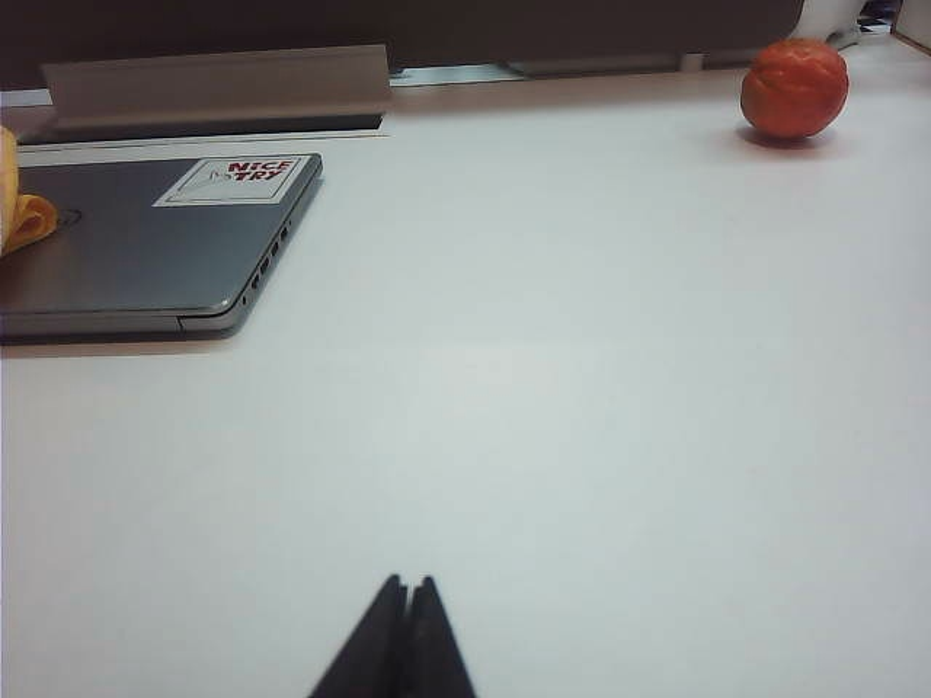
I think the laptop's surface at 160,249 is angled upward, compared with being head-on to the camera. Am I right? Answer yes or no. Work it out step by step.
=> Normal (right, down, forward): x=-0.07, y=-0.80, z=-0.60
Result: yes
